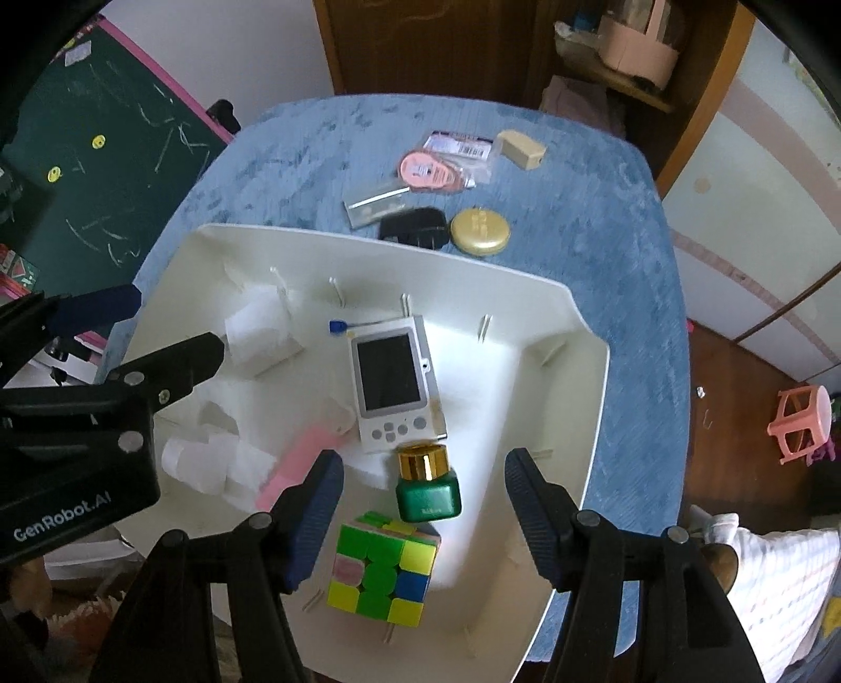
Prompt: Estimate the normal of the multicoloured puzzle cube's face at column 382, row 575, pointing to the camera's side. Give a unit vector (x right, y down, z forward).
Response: x=-0.06, y=-0.38, z=-0.92

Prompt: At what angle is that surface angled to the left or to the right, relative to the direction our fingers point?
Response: to the left by 3°

